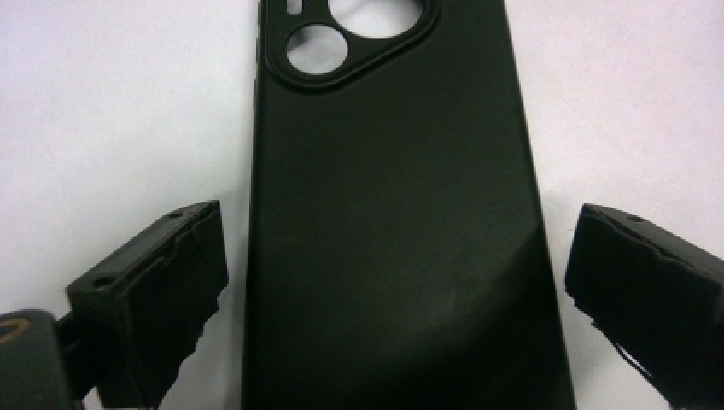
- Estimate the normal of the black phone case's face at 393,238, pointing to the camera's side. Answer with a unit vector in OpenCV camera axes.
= (0.03, -0.25, -0.97)
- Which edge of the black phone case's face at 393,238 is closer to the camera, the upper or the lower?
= Lower.
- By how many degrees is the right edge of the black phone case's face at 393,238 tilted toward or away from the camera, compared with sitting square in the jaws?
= Away by 2 deg.
